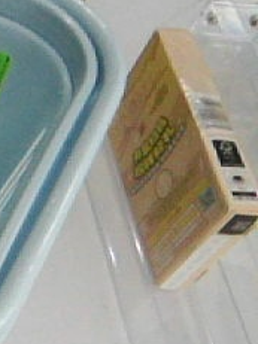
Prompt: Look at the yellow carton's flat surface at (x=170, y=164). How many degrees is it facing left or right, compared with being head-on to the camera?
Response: 58° left

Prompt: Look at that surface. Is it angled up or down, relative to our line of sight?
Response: up

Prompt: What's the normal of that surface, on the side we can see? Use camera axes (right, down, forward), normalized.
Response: x=-0.87, y=-0.08, z=-0.49

